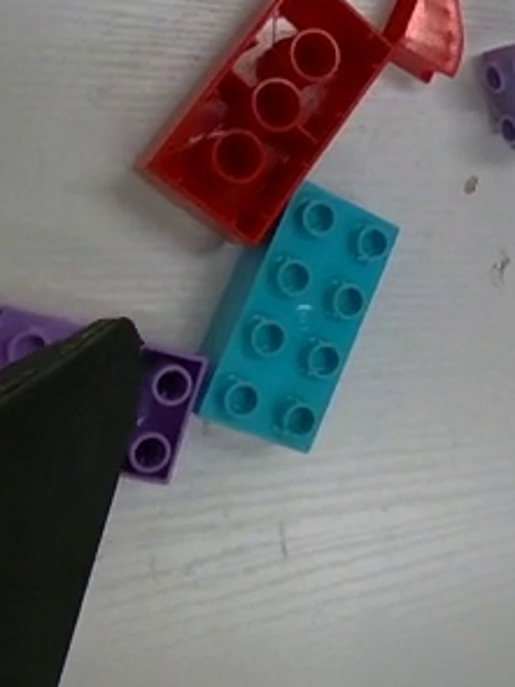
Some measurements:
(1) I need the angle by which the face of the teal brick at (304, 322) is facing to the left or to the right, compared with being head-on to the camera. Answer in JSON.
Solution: {"direction": "right", "degrees": 20}
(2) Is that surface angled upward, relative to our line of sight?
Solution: No
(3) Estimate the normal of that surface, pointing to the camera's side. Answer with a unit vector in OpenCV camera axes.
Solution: [0.28, 0.15, -0.95]
